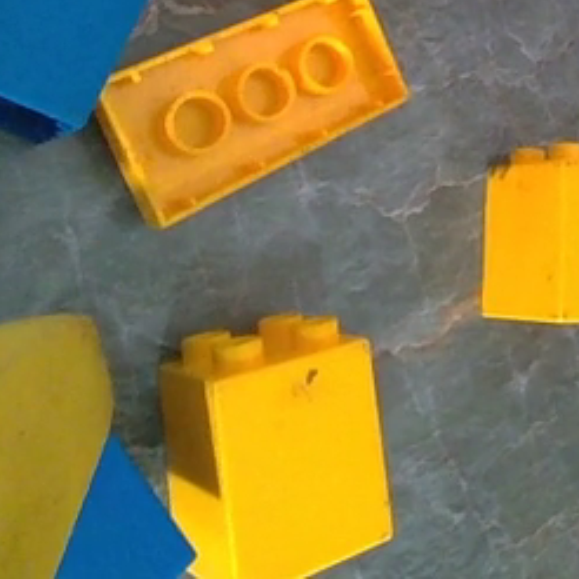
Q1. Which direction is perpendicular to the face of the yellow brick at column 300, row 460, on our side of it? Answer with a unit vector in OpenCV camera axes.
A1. x=0.40, y=0.06, z=-0.91

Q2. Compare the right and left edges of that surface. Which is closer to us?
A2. The left edge

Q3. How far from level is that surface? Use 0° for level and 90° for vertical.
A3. 1°

